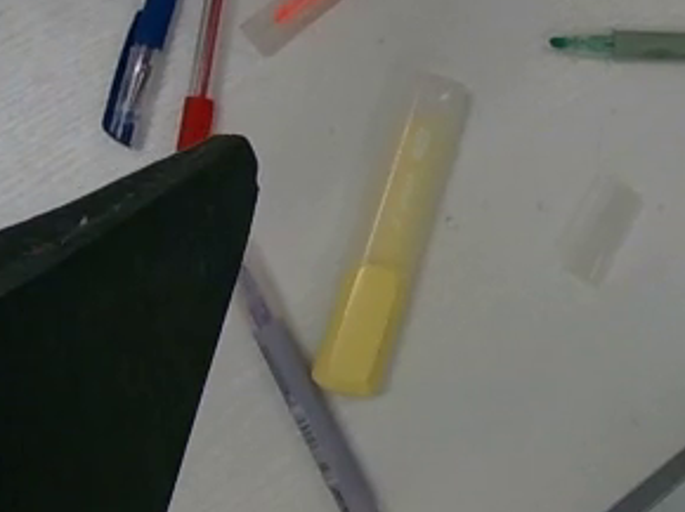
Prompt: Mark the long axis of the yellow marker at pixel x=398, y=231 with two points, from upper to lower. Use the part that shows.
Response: x=449, y=80 and x=343, y=393

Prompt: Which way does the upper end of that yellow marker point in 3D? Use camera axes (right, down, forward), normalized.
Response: x=0.32, y=-0.94, z=0.10

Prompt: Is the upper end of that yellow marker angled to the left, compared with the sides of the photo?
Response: no

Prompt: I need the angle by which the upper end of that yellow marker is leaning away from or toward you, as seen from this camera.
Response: away by 8 degrees

